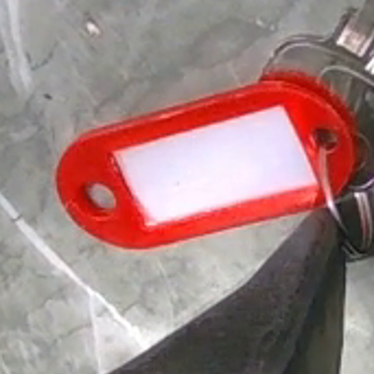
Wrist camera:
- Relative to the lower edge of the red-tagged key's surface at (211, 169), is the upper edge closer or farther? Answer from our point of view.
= Closer
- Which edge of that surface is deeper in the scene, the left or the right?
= The left edge
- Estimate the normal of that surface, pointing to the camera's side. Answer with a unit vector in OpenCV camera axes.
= x=-0.31, y=0.47, z=-0.82
